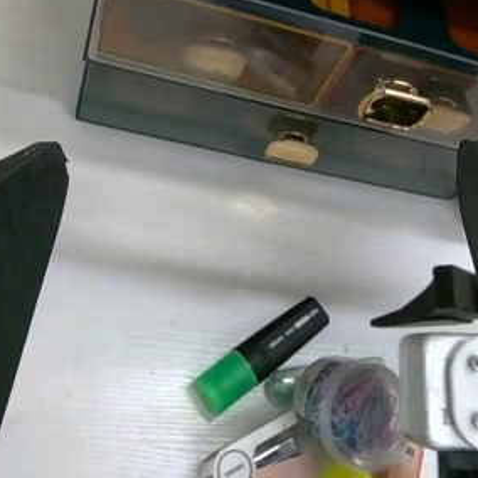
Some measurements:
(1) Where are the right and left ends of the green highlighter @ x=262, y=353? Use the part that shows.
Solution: x=321, y=308 and x=200, y=401
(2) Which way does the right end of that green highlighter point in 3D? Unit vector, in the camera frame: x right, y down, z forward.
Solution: x=0.74, y=-0.43, z=0.52
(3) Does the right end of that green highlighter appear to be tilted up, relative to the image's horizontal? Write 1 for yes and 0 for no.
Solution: 1
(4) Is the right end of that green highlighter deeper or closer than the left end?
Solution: Deeper.
